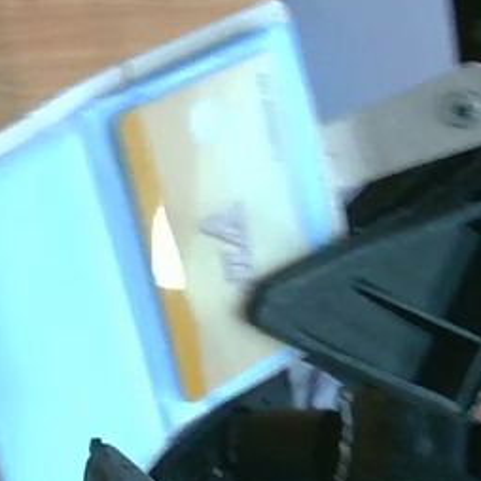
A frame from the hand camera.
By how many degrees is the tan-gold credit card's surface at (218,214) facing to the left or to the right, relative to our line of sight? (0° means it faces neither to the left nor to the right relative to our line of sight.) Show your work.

Normal (right, down, forward): (0.70, 0.11, -0.70)
Result: 43° to the right.

